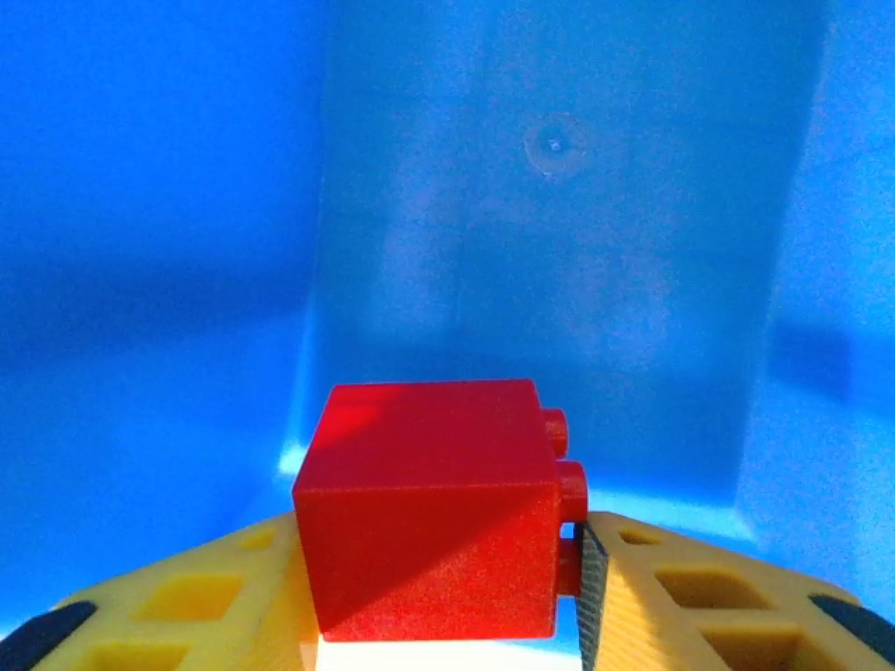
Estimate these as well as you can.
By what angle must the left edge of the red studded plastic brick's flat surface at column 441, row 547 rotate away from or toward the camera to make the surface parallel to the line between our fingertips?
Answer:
turn it away from the camera by 2°
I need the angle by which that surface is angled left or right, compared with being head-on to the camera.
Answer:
right by 2°
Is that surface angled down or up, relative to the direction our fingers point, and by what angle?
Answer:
up by 5°
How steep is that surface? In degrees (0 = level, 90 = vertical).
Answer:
17°
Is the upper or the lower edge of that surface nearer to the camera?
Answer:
the upper edge
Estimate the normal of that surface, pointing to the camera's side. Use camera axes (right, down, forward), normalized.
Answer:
(0.03, 0.36, -0.93)
